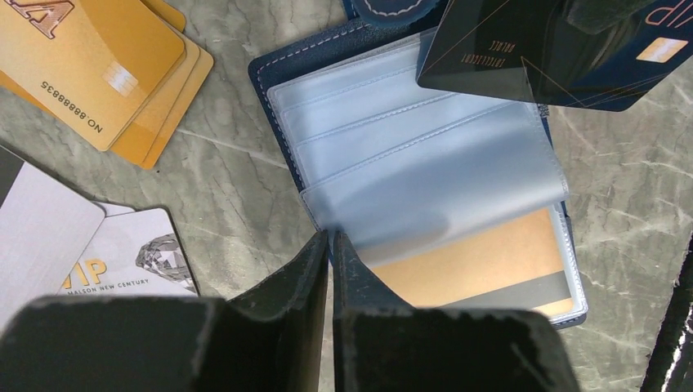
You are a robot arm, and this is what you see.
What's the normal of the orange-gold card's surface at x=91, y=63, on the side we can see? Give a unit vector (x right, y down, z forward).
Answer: (0.02, 0.31, -0.95)
